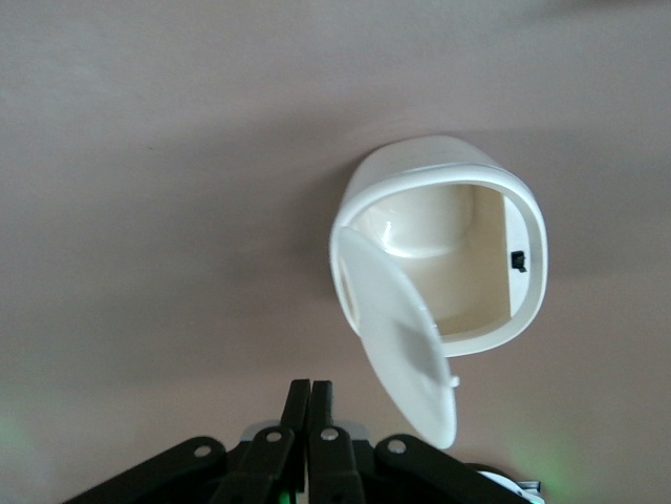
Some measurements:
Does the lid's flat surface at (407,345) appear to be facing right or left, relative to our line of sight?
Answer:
Left.
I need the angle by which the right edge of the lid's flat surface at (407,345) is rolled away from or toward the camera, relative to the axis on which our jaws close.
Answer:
Toward the camera by 69 degrees.
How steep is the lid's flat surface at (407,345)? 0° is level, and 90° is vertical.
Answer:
64 degrees.
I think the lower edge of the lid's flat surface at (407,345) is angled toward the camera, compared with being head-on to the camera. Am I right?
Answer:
No.
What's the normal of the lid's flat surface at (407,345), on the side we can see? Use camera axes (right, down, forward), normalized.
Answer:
x=-0.93, y=0.22, z=-0.28
